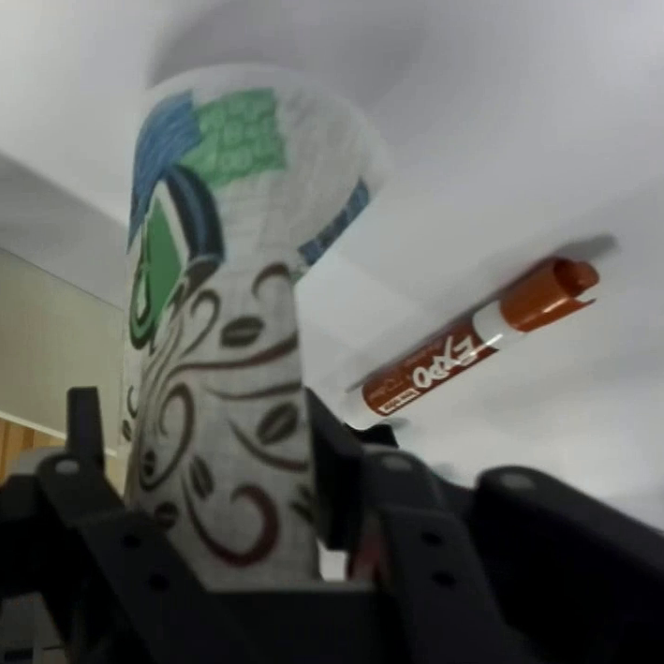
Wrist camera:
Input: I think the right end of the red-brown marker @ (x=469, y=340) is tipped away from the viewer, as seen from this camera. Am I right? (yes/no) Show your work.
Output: Ends: right (x=590, y=263); left (x=364, y=406)
Axis, left to right (right, down, forward): [0.57, -0.50, -0.65]
Result: No.
